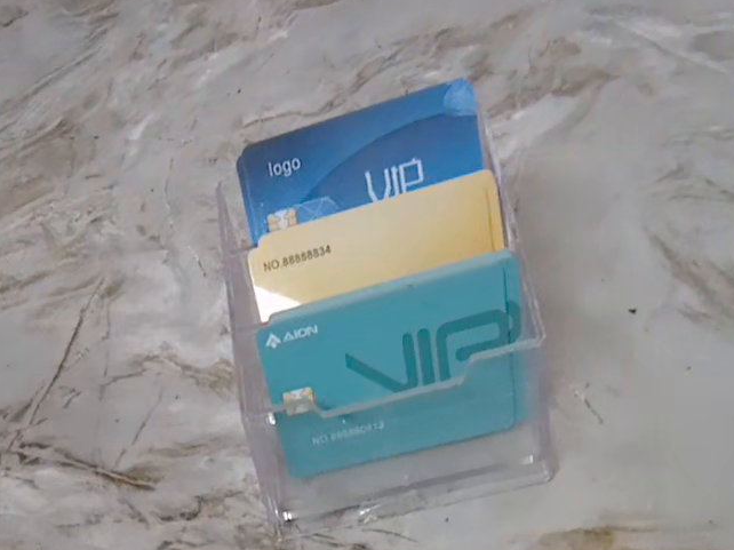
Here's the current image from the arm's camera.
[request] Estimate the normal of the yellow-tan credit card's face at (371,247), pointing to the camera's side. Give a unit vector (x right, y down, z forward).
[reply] (-0.08, -0.40, -0.91)
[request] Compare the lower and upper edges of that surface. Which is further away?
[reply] upper
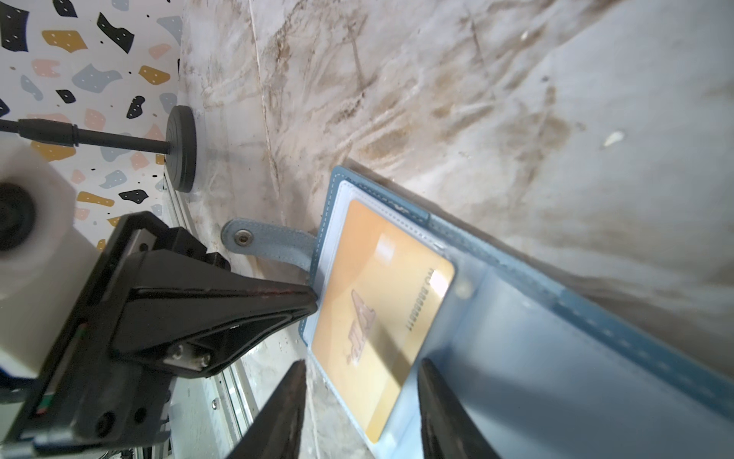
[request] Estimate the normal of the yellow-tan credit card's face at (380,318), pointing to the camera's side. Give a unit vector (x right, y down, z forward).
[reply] (-0.69, 0.04, -0.72)
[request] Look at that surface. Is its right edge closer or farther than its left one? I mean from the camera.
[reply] closer
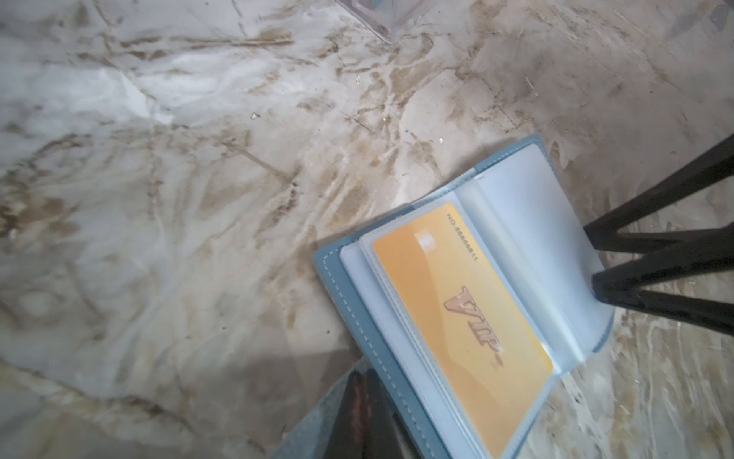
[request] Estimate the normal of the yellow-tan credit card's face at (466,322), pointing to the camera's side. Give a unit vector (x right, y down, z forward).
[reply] (0.38, -0.41, -0.83)
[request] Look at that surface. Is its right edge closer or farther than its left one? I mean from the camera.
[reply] farther
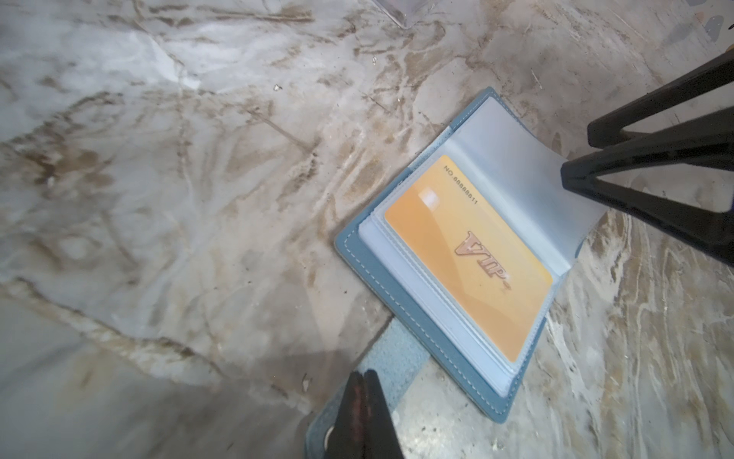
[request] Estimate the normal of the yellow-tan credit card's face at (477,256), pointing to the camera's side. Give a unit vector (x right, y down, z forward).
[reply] (0.32, -0.33, -0.89)
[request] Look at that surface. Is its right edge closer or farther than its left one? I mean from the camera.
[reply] farther
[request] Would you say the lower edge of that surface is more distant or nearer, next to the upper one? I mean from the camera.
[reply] nearer
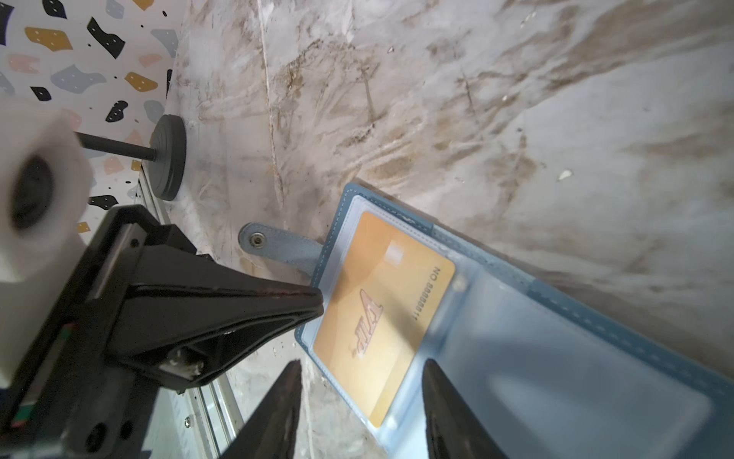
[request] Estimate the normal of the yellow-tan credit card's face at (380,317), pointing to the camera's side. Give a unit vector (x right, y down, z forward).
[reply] (-0.61, -0.05, -0.79)
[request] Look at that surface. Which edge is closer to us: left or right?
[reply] right
